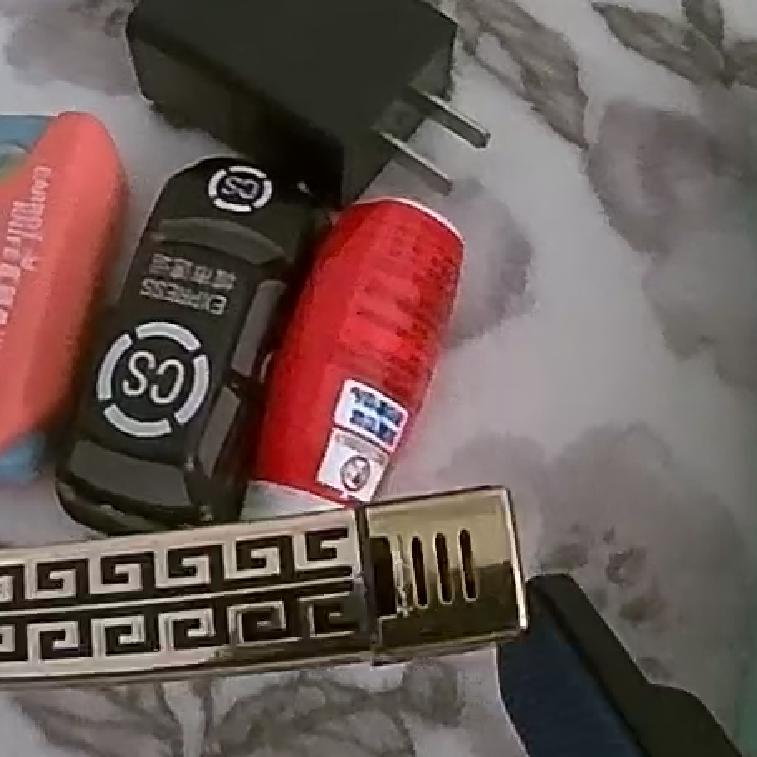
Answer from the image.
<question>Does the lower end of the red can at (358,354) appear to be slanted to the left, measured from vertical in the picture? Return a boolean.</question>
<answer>True</answer>
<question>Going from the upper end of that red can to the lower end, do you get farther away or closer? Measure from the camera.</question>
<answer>Closer</answer>
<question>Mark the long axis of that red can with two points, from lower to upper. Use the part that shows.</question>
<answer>(303,507) and (410,201)</answer>
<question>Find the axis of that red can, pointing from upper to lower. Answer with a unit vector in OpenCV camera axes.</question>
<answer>x=-0.31, y=0.91, z=-0.27</answer>
